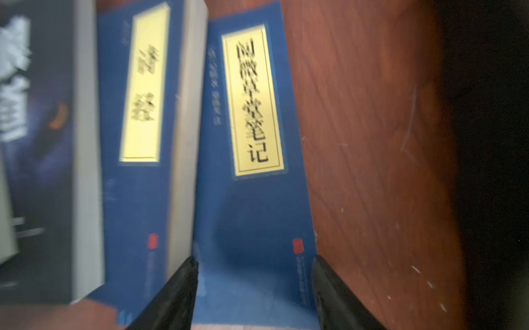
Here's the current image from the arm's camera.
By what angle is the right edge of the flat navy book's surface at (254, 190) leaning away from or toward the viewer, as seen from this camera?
toward the viewer by 9°
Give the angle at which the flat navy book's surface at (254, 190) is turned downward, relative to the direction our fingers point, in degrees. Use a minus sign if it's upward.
-31
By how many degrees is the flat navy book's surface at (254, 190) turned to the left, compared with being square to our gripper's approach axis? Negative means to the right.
8
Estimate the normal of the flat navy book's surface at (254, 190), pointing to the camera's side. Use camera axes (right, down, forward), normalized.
x=-0.10, y=-0.08, z=-0.99
